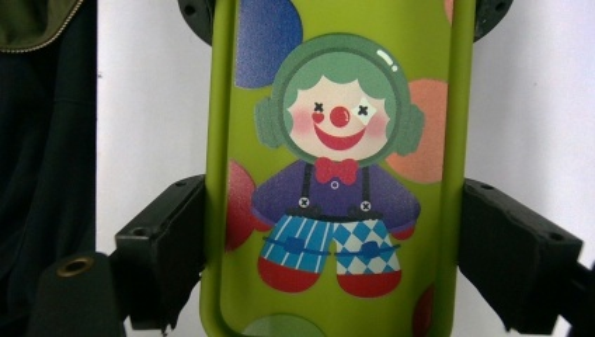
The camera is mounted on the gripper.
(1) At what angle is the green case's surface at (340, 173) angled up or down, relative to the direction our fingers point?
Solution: 17 degrees up.
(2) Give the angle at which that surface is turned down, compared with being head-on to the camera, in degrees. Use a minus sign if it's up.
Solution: 2
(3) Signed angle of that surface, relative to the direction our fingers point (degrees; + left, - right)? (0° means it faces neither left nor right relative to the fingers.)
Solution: 2
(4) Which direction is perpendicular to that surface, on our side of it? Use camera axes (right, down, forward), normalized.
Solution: (-0.02, 0.02, -1.00)
